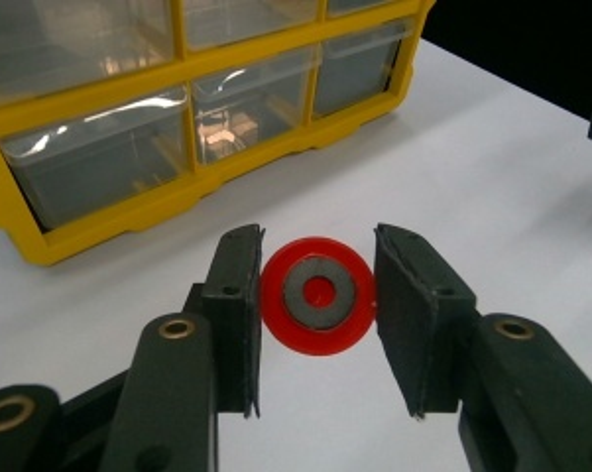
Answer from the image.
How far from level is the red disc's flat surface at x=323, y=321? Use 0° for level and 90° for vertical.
36°
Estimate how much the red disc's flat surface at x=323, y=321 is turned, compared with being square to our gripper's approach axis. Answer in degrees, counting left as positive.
1
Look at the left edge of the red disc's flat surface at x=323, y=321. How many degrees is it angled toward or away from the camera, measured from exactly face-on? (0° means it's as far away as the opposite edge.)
5° toward
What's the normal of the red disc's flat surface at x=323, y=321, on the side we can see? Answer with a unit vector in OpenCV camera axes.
(0.03, -0.09, -1.00)
